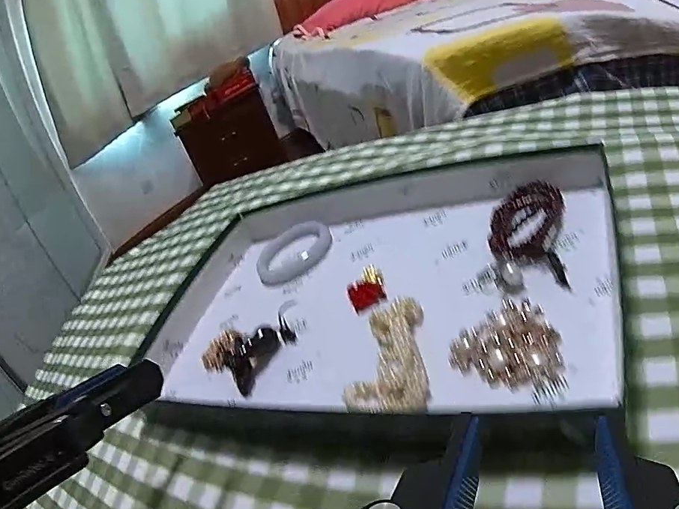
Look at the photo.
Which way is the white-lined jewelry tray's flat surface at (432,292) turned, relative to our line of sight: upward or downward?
up
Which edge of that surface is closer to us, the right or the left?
right
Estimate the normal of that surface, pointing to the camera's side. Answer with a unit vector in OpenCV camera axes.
x=-0.43, y=-0.77, z=-0.48
